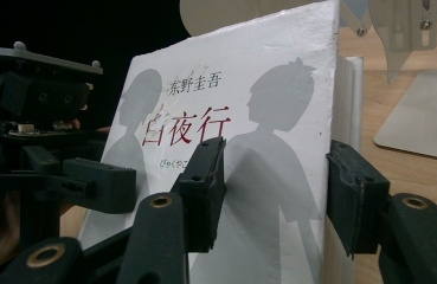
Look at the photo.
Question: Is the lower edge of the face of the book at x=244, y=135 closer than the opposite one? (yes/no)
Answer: yes

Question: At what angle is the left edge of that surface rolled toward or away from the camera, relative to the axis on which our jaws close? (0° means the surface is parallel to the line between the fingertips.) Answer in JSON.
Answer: {"direction": "away", "degrees": 30}

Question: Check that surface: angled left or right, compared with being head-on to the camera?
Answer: left

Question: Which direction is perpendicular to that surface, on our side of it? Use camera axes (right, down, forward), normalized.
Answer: [-0.59, -0.33, -0.74]

